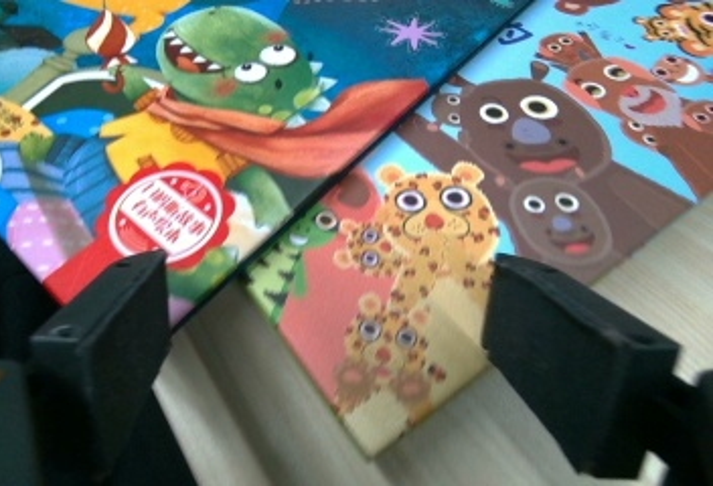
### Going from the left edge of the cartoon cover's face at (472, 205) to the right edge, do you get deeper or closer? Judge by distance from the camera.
Deeper

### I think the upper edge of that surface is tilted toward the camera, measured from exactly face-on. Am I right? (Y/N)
N

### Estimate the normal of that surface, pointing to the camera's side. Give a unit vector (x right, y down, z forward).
(0.10, -0.53, -0.84)

